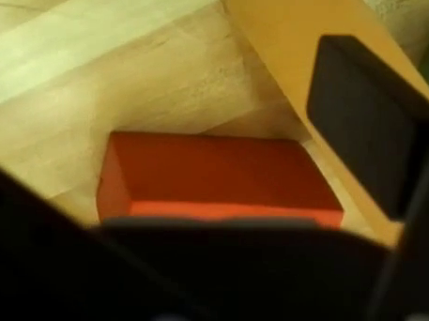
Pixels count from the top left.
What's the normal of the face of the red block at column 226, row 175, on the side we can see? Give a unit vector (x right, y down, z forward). x=0.23, y=-0.74, z=-0.63
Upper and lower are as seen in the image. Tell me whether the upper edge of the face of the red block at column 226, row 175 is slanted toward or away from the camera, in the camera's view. Away.
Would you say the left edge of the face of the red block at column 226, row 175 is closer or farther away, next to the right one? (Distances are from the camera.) Closer.
